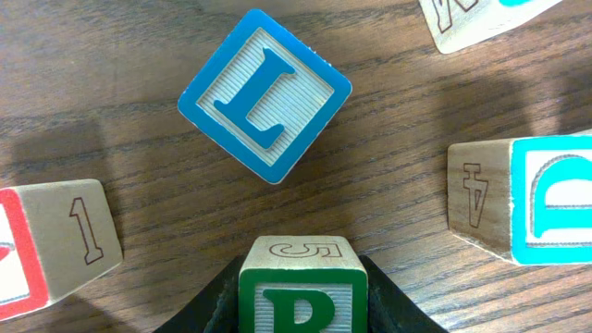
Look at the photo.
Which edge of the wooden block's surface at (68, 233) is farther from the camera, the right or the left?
The right edge.

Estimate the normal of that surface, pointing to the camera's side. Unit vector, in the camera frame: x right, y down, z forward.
(0.96, -0.27, -0.01)

